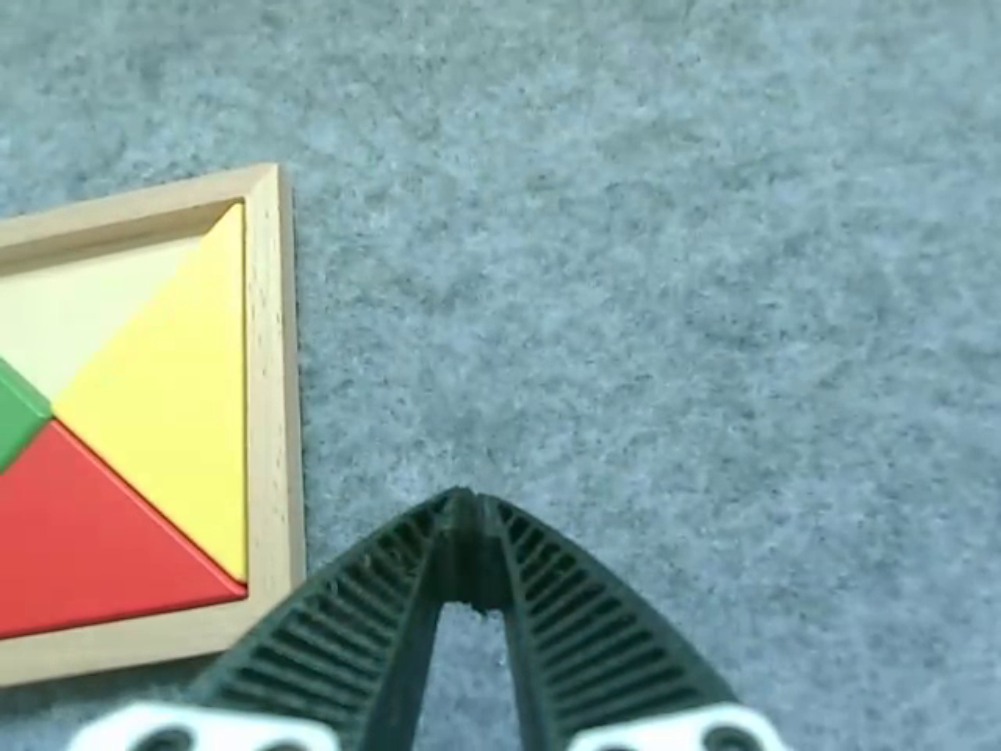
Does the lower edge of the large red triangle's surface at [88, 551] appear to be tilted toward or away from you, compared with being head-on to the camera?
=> toward
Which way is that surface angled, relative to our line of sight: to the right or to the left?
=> left
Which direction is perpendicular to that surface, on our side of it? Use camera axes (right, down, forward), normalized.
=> (-0.16, -0.33, -0.93)
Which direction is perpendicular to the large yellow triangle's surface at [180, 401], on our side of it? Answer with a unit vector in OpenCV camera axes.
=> (-0.15, -0.34, -0.93)
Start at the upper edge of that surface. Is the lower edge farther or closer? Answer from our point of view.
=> closer
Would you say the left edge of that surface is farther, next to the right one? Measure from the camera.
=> yep
